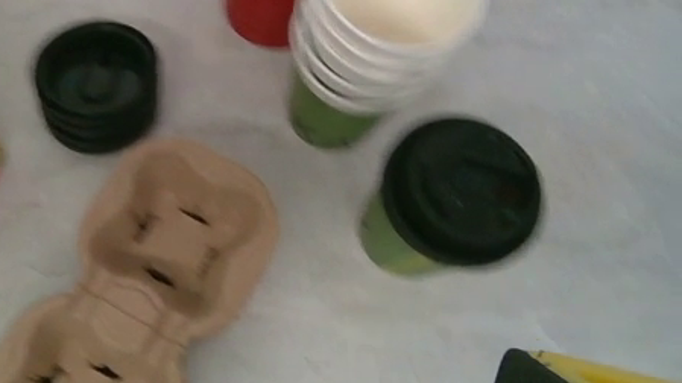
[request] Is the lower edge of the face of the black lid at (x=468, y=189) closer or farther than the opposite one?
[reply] closer
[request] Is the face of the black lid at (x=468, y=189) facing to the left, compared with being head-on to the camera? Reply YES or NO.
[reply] NO
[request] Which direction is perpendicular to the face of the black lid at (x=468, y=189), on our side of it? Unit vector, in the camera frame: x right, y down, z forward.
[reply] [0.24, -0.32, -0.92]
